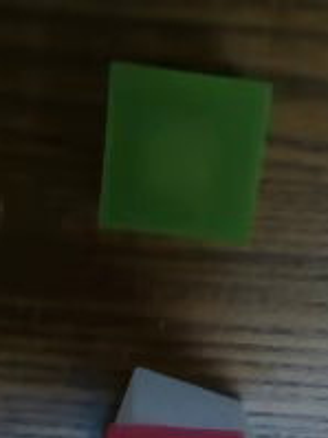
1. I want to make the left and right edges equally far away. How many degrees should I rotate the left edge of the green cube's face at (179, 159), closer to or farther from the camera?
Turn it farther from the camera by 2°
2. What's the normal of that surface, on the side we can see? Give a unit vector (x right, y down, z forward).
x=0.02, y=0.12, z=-0.99
